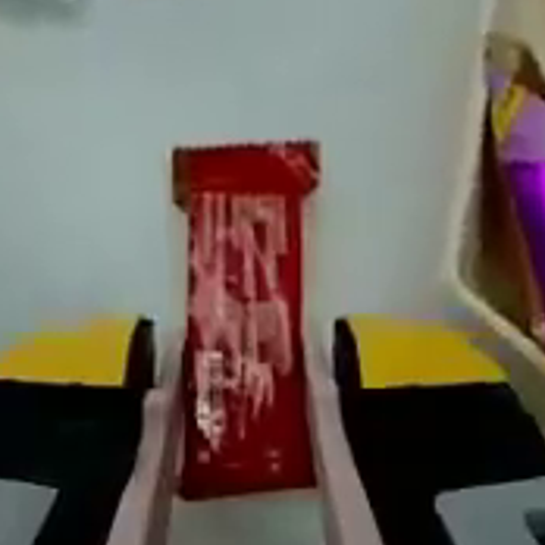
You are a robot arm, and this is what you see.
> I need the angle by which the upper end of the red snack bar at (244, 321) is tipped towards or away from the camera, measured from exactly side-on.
away from the camera by 17°
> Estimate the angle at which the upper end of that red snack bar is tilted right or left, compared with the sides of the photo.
left by 2°
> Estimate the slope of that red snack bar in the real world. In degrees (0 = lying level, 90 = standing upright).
4°
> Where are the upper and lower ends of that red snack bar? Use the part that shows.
(239, 143) and (249, 497)
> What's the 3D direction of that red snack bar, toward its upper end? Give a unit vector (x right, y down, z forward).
x=-0.05, y=-0.94, z=0.35
